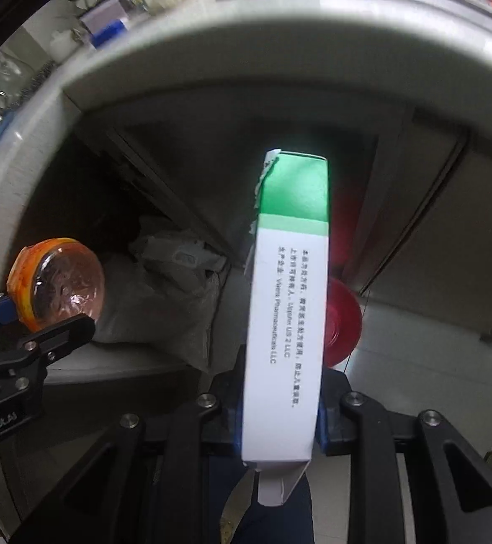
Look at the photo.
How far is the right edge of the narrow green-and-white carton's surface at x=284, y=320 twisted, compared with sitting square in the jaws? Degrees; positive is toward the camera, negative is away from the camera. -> -5
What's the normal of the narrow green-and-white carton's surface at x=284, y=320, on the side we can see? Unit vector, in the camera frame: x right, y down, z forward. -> (-0.04, -0.20, -0.98)
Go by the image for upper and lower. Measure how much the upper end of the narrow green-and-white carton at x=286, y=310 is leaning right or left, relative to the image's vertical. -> Right by 3 degrees
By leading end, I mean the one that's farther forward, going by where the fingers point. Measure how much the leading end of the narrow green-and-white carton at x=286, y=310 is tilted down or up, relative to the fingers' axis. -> Up by 66 degrees
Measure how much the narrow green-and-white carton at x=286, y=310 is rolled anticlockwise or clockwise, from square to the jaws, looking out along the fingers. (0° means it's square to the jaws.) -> Clockwise by 3 degrees
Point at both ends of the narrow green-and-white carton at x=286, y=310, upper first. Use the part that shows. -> x=292, y=152 and x=278, y=466
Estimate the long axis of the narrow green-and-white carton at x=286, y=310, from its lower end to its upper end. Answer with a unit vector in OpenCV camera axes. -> (0.07, -0.98, 0.20)
